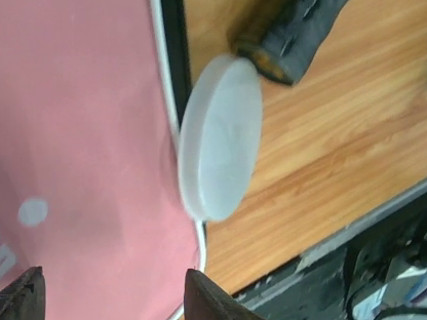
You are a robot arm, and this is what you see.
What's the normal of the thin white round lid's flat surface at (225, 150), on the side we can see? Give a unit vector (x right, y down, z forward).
(0.81, 0.22, -0.54)
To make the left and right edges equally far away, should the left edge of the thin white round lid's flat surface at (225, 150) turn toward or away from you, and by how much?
Turn it away from me by 58 deg.
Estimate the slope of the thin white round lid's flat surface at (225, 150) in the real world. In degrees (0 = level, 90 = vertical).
15 deg.
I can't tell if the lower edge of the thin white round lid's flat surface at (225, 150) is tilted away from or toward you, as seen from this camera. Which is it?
Away.
